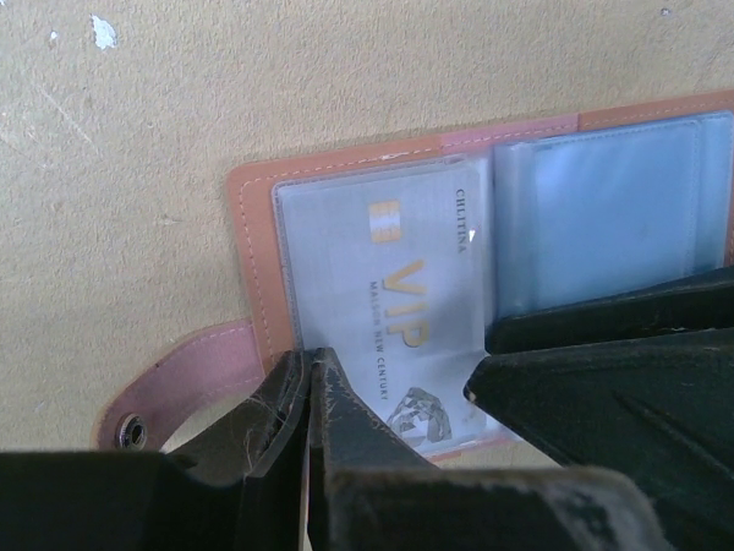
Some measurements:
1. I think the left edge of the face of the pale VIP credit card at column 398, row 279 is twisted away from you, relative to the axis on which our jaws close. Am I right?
nope
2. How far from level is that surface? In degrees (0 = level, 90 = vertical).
4°
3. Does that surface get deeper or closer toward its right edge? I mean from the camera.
deeper
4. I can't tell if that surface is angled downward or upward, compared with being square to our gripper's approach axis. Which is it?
upward
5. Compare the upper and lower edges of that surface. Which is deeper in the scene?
the lower edge
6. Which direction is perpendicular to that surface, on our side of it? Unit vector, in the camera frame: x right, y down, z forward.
x=0.21, y=0.24, z=-0.95
